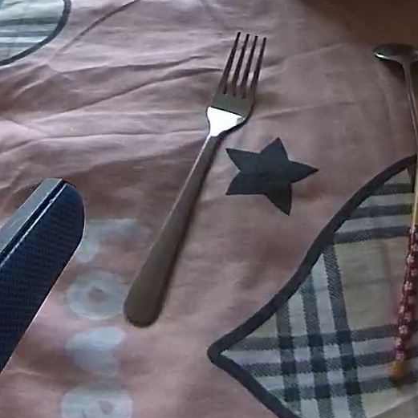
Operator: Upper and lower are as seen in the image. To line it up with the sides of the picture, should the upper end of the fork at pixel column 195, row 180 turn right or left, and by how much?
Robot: Turn it 24 degrees left.
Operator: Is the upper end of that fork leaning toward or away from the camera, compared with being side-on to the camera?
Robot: Away from the camera.
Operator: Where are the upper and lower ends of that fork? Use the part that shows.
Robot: column 261, row 35 and column 133, row 324
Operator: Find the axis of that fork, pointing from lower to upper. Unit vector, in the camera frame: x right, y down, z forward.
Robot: x=0.34, y=-0.83, z=0.44
